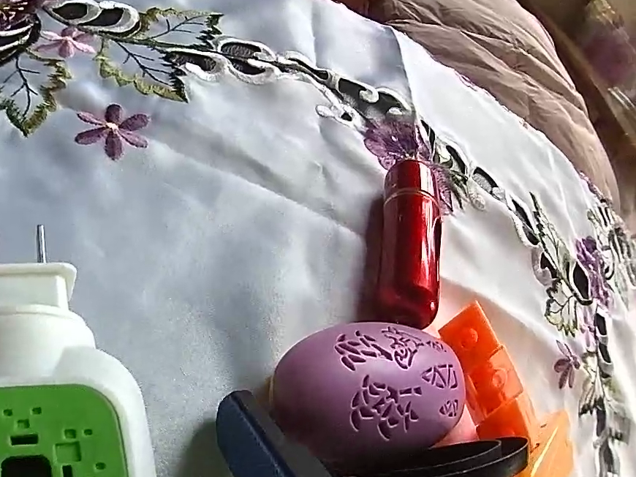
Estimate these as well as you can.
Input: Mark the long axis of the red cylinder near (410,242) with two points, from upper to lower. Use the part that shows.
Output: (410,157) and (403,326)
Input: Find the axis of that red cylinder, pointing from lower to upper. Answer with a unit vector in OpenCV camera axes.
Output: (0.16, -0.81, 0.56)
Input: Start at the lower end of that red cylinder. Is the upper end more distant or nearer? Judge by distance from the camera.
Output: more distant
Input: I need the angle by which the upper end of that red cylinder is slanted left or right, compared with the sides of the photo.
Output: right by 2°
